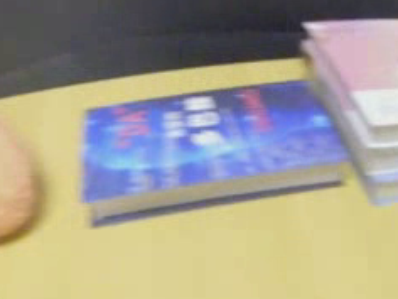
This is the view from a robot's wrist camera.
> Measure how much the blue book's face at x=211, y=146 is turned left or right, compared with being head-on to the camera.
7 deg left
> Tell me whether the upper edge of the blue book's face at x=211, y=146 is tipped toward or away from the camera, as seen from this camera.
away from the camera
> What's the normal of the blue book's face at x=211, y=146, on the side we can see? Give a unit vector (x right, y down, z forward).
[-0.09, -0.76, -0.65]
